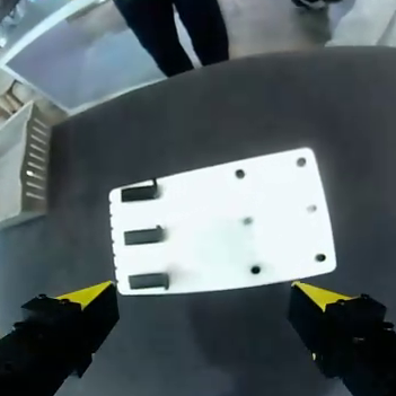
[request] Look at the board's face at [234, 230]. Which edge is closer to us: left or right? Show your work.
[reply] Normal (right, down, forward): [-0.31, -0.18, -0.93]
Result: The right edge.
